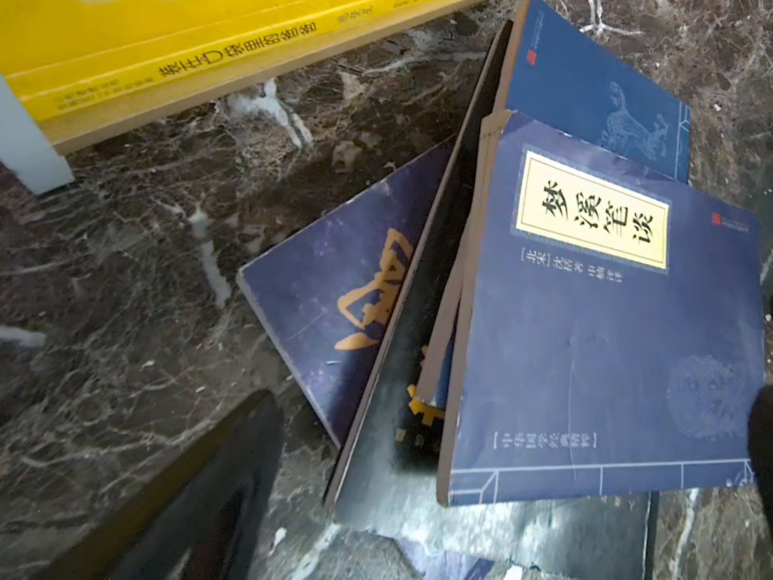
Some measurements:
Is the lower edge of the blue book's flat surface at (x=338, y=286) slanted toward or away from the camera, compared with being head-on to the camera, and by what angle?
2 degrees away
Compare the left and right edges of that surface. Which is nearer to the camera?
left
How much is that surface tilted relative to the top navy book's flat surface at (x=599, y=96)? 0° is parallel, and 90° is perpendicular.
5 degrees
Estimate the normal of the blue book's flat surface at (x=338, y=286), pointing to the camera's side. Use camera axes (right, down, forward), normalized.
(0.40, 0.03, -0.92)
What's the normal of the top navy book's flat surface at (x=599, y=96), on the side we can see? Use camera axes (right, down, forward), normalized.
(0.33, 0.00, -0.94)
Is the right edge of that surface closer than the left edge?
nope
